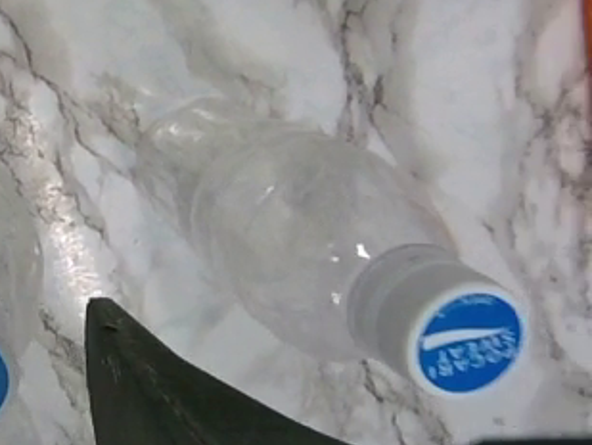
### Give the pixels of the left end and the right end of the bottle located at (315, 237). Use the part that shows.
(159, 117) and (498, 379)

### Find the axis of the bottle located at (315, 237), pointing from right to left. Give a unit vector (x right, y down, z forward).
(-0.48, -0.40, 0.78)

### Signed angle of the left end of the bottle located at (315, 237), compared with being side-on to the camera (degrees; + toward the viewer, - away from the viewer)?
-54

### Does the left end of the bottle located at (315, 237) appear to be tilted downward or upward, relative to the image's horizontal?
upward

